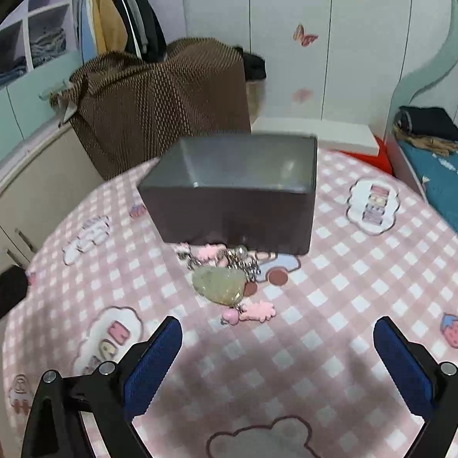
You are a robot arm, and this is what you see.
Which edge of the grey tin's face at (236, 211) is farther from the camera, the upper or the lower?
Lower.
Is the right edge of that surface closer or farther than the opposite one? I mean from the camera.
Closer.
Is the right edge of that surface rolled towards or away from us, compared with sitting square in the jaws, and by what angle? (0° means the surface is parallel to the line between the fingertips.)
Towards by 8 degrees.
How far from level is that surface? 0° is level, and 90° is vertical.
89 degrees.
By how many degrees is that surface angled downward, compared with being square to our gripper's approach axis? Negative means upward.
37
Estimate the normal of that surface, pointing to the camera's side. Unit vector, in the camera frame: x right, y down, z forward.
[-0.27, 0.71, -0.65]
